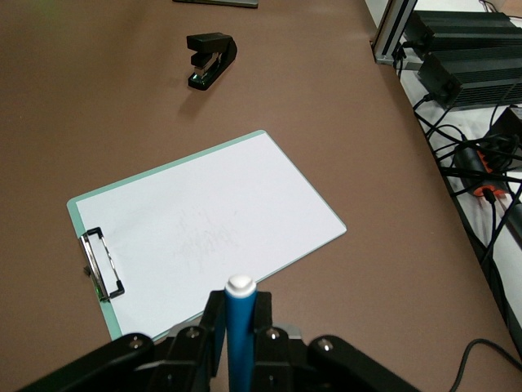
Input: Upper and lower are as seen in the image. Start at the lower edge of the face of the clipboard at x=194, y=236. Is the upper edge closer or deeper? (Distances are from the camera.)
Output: deeper
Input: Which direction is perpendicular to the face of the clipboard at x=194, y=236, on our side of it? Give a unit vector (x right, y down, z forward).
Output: [0.09, -0.59, -0.80]
